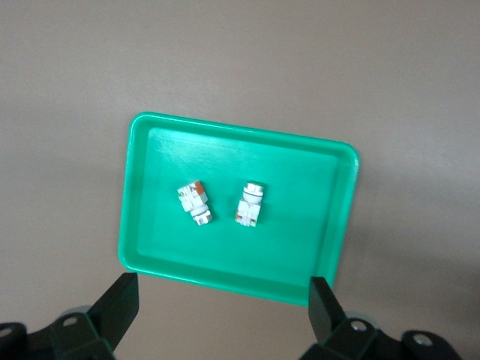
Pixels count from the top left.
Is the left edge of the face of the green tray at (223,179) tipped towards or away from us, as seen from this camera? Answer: Away
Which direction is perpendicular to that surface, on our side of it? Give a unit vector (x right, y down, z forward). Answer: x=-0.10, y=0.14, z=-0.99
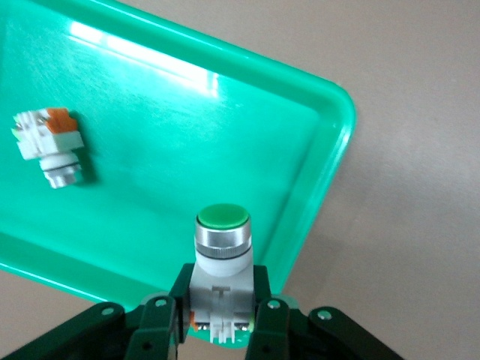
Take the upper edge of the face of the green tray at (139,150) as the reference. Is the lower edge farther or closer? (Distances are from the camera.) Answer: Farther
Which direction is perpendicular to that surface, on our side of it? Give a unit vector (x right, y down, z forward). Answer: x=-0.05, y=0.24, z=-0.97
